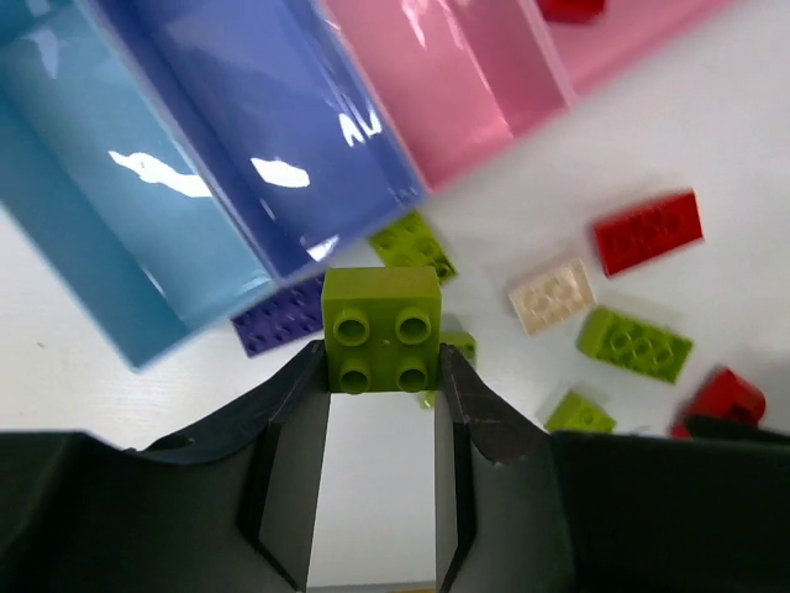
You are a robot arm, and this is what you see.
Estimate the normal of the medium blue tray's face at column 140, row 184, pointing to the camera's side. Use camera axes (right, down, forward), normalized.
(0.13, 0.22, -0.97)
